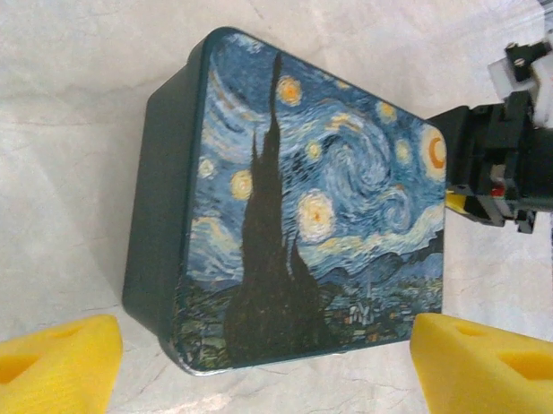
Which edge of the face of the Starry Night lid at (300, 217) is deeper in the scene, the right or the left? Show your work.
Normal (right, down, forward): x=0.62, y=-0.03, z=-0.79
Result: right

